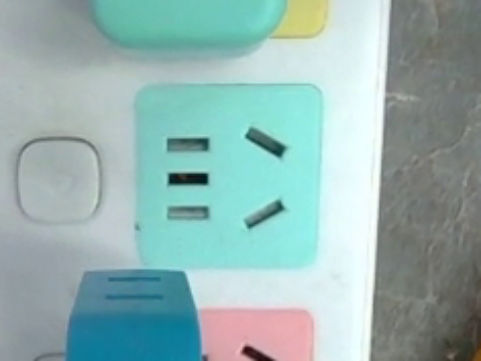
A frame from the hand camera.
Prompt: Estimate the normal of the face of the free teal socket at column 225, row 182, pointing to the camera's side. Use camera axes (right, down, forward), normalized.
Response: [0.07, 0.13, -0.99]

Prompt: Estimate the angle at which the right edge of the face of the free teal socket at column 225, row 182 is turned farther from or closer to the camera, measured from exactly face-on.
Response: Farther by 3°

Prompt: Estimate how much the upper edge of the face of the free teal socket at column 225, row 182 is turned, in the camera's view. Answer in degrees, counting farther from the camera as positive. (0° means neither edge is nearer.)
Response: -8

